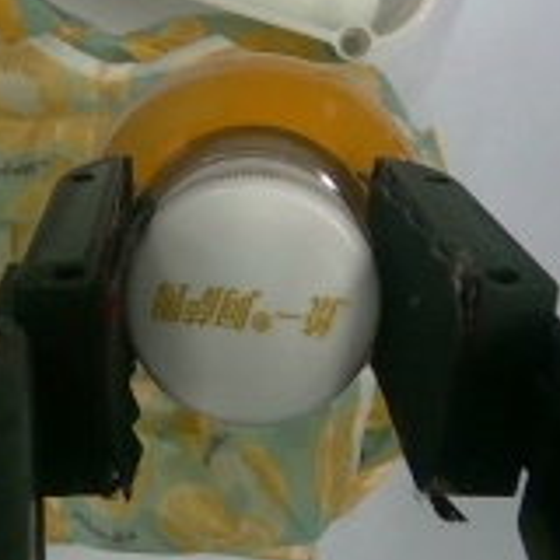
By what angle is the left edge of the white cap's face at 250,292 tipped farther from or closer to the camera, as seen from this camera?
2 degrees closer to the camera
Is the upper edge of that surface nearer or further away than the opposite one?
nearer
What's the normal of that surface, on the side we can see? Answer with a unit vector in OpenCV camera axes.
(0.08, 0.31, -0.95)
